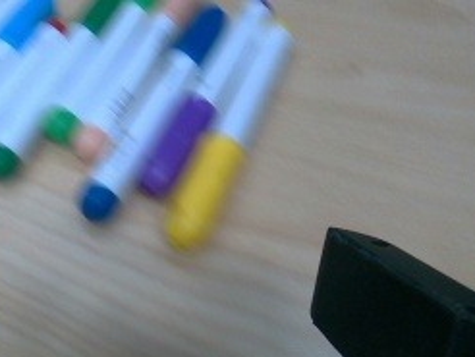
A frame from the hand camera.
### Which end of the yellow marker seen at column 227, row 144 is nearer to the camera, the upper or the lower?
the lower end

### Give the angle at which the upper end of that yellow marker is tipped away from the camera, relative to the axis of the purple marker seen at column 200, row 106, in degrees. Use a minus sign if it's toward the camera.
2

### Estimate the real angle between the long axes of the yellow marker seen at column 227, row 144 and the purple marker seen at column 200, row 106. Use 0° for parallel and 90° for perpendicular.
2 deg

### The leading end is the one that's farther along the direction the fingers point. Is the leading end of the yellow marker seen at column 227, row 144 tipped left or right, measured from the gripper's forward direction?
right

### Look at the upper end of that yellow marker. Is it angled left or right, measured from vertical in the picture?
right

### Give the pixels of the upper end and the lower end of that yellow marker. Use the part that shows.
column 288, row 26 and column 174, row 245

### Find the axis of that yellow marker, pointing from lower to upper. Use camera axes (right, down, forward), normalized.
[0.29, -0.66, 0.69]

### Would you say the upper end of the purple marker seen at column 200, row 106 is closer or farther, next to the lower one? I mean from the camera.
farther

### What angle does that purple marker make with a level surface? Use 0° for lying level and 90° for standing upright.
1 deg

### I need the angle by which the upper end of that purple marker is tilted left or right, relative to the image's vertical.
right by 31 deg

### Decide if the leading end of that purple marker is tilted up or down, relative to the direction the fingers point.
up

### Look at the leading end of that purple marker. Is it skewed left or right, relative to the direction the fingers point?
right

